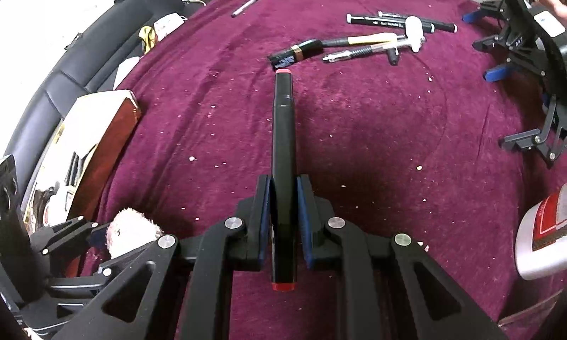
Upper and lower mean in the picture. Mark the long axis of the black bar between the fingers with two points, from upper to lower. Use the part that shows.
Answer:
(283, 69) and (283, 290)
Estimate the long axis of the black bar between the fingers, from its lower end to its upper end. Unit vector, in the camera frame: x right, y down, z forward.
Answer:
[0.00, -0.95, 0.32]
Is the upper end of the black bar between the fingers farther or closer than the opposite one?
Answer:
farther
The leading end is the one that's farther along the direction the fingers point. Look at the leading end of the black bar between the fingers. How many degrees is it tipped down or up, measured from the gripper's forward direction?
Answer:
44° up
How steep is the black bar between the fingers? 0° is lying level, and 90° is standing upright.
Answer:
5°
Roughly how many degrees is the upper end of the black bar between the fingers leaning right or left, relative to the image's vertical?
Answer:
0°
